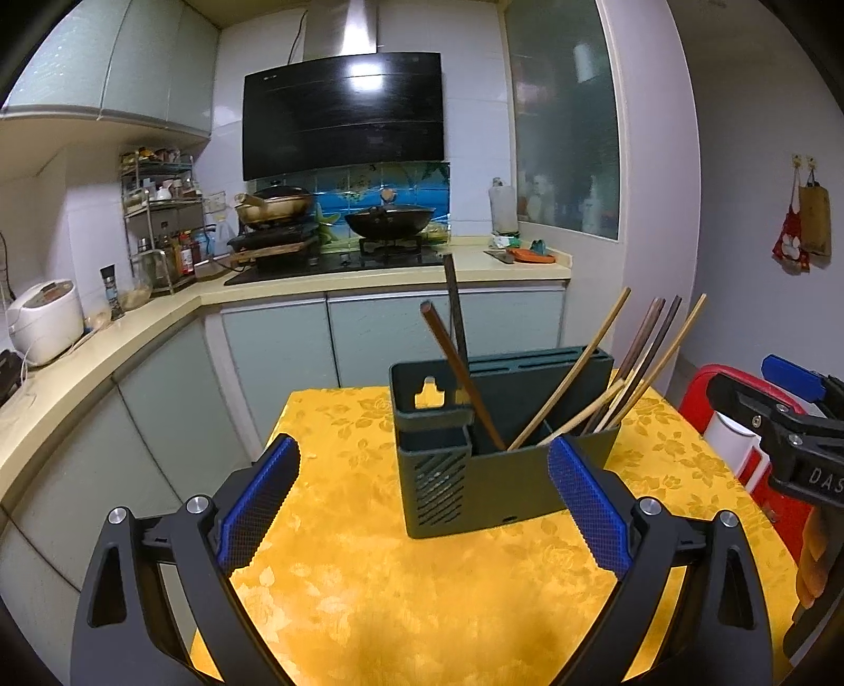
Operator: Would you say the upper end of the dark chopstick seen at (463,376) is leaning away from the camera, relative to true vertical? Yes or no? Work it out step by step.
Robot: Ends: upper (423,302); lower (502,451)
Axis, lower to upper (right, down, forward): (-0.43, -0.74, -0.51)
Up: (-0.03, -0.91, -0.42)
Result: no
